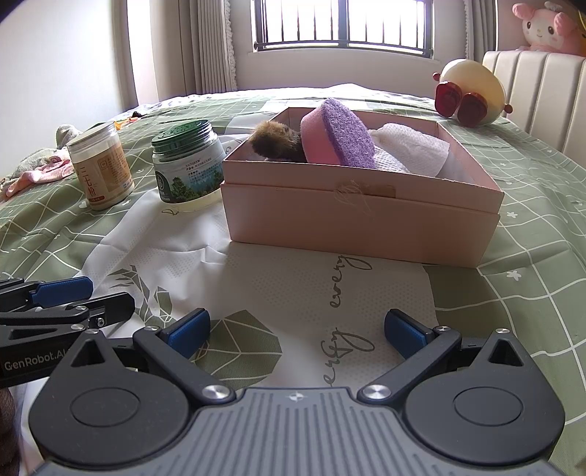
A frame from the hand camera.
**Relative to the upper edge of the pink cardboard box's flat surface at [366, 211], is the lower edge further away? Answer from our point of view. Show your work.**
Normal (right, down, forward): x=-0.22, y=0.56, z=-0.80
Result: Yes.

